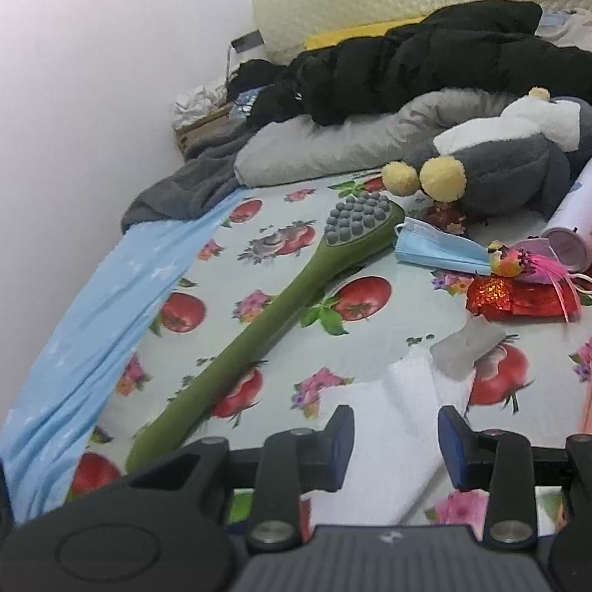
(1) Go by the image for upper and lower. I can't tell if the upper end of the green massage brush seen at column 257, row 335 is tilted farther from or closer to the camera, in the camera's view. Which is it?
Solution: farther
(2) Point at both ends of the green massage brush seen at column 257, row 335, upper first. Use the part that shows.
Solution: column 395, row 201 and column 131, row 475
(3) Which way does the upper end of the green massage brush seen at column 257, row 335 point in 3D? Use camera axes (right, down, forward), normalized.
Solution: x=0.67, y=-0.66, z=0.33
